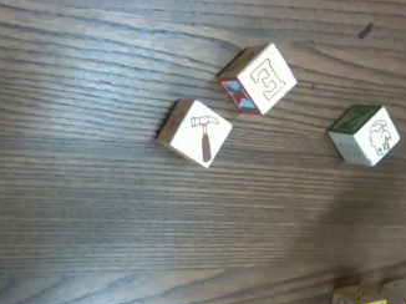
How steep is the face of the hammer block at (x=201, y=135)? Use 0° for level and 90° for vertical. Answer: 1 degree
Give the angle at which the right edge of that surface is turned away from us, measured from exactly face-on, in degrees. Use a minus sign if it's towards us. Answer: 22
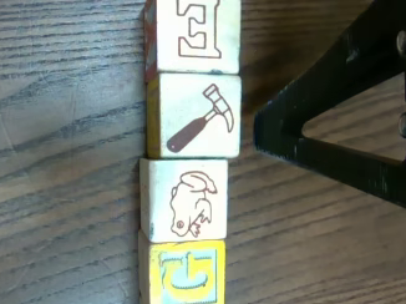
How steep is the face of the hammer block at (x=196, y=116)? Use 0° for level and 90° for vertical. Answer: 1 degree
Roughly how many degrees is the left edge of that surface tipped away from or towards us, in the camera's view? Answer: towards us by 16 degrees
